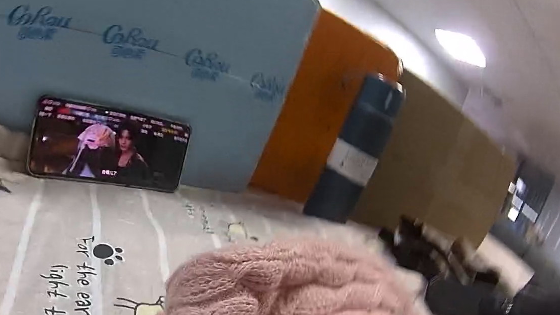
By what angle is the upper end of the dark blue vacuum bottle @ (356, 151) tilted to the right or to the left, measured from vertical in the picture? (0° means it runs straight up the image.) Right by 25°
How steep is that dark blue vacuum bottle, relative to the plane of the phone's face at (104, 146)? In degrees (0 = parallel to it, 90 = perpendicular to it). 16°
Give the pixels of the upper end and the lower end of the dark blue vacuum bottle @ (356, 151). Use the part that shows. (388, 77) and (321, 223)
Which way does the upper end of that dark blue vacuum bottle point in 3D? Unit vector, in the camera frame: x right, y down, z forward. [0.40, -0.90, -0.17]
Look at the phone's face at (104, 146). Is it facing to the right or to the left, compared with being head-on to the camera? Right
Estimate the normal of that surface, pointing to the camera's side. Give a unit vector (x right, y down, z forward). [0.70, 0.14, -0.70]
